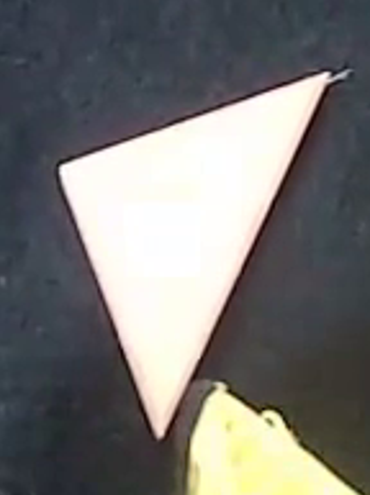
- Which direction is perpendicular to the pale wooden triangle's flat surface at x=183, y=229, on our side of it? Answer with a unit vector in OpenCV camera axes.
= (0.15, -0.05, -0.99)
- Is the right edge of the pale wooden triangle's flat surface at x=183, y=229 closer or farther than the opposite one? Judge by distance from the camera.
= farther
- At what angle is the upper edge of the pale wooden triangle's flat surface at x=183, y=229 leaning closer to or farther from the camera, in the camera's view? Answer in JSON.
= {"direction": "farther", "degrees": 4}
